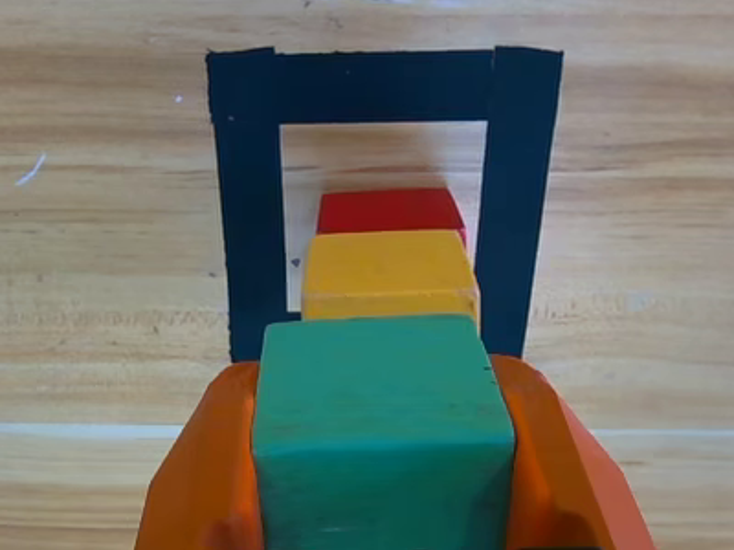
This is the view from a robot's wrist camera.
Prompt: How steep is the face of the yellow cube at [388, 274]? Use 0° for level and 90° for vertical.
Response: 87 degrees.

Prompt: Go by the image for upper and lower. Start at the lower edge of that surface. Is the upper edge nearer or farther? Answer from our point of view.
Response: Farther.

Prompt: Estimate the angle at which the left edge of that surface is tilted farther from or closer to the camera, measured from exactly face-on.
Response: Closer to the camera by 3 degrees.

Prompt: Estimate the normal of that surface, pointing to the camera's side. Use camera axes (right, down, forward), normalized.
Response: x=0.01, y=-0.91, z=-0.42

